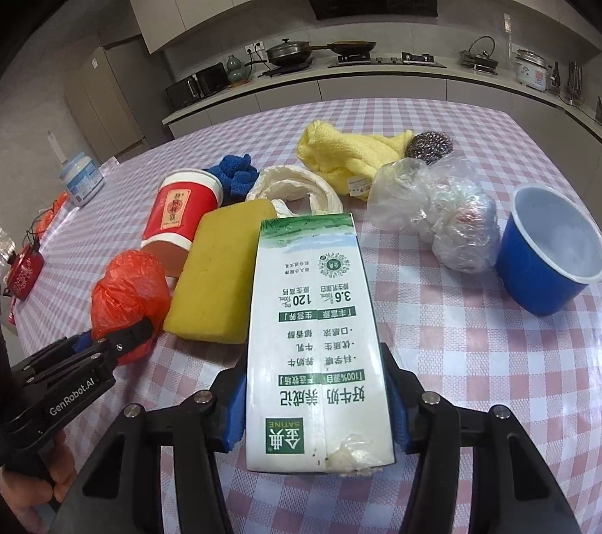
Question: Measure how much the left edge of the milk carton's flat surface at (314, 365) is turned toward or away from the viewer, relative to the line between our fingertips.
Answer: 9 deg away from the viewer

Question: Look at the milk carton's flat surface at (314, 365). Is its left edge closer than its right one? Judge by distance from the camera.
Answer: no

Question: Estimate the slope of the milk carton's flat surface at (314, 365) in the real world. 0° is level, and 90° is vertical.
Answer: 4 deg

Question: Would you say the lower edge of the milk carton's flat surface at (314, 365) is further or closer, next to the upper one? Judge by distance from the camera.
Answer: closer

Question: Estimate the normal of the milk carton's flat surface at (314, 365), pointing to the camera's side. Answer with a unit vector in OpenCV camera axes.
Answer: (-0.19, -0.60, -0.78)

